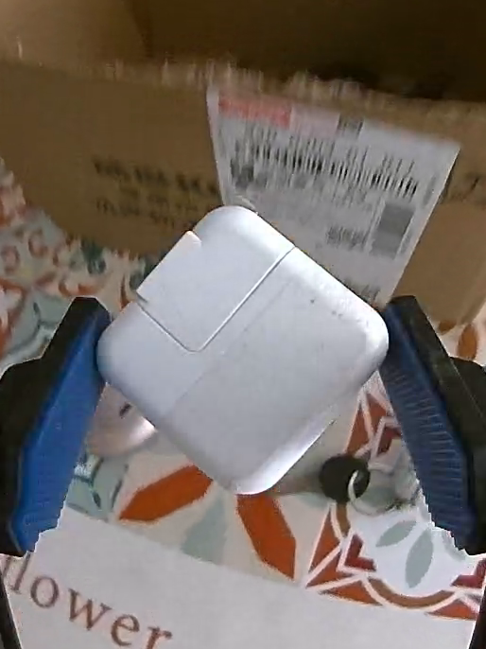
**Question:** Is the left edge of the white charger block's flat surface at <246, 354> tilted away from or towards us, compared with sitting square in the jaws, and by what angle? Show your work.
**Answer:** Normal (right, down, forward): x=-0.11, y=-0.05, z=-0.99
Line between the fingertips: x=1.00, y=0.00, z=0.00
Result: 7° away from us

